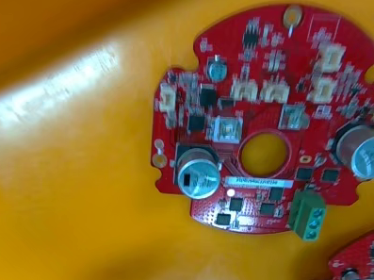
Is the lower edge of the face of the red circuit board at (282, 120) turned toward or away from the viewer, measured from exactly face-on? away from the viewer
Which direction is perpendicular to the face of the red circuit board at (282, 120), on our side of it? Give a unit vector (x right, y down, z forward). x=0.04, y=0.29, z=-0.95
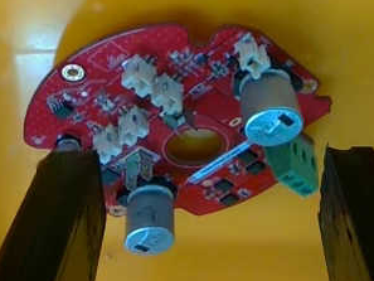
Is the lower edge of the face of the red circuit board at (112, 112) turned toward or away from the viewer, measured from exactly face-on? away from the viewer
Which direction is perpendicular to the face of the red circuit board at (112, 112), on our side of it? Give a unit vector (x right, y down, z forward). x=0.06, y=0.80, z=-0.60
